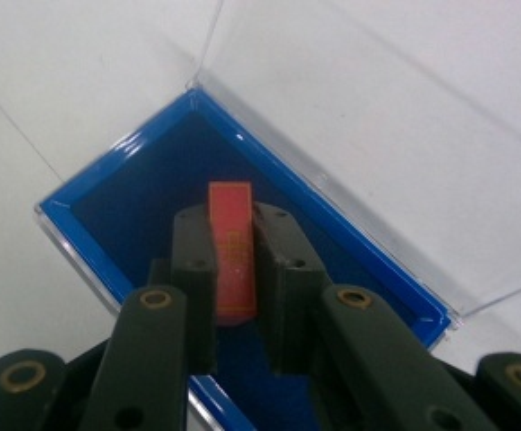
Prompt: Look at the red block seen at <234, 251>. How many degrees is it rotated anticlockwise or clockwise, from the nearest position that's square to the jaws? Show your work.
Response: Ends: upper <230, 181>; lower <238, 324>
Axis, lower to upper (right, down, forward): (-0.08, -0.93, 0.37)
Fingers: (-0.16, -0.31, 0.94)
Result: Anticlockwise by 2 deg

